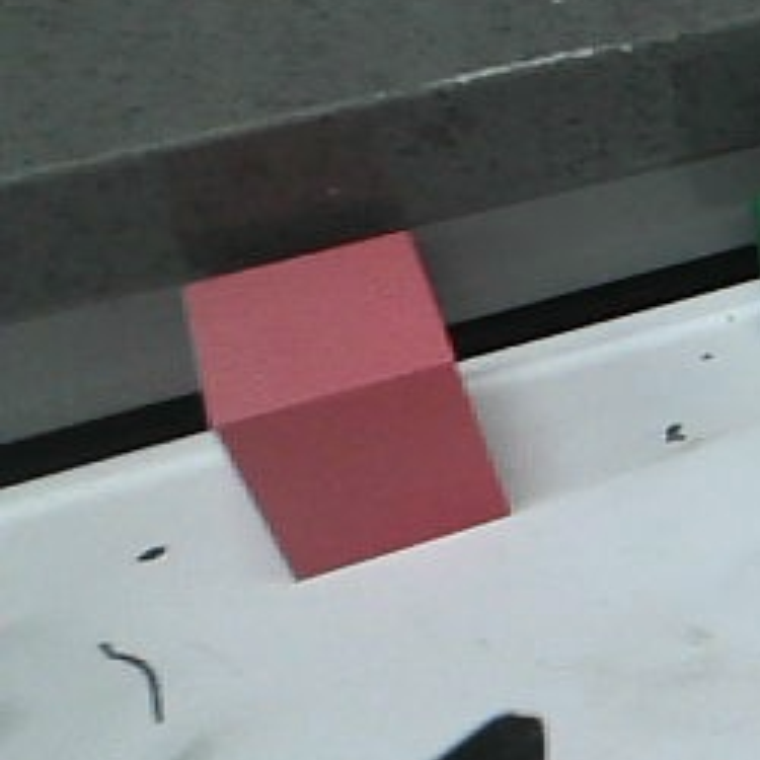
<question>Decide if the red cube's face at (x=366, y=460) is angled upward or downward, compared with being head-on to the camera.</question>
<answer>down</answer>
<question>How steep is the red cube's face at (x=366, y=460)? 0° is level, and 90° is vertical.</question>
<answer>89°</answer>
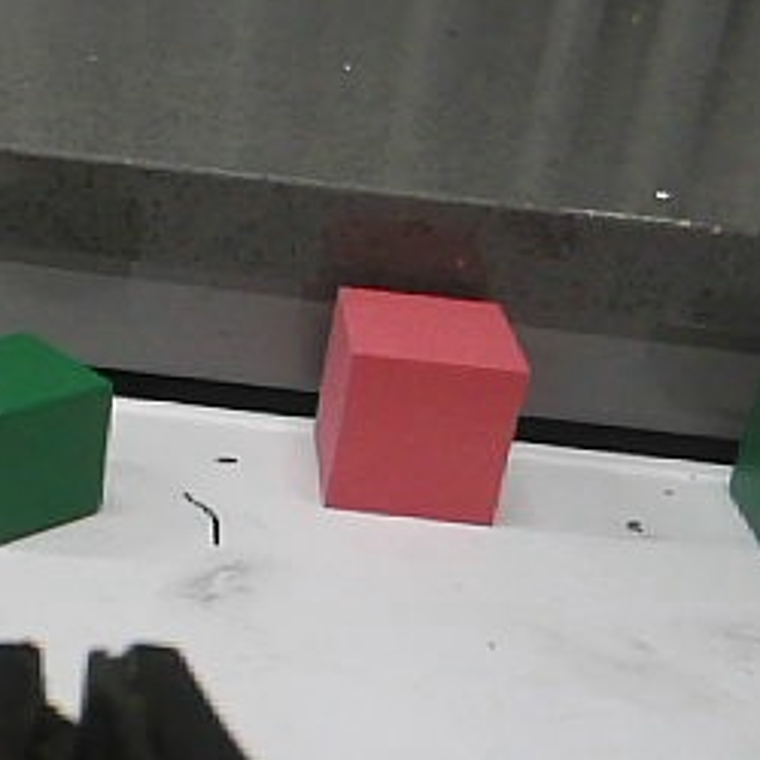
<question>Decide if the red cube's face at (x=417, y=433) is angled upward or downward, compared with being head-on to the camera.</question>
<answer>down</answer>
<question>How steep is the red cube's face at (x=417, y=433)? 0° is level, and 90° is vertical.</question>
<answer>89°</answer>
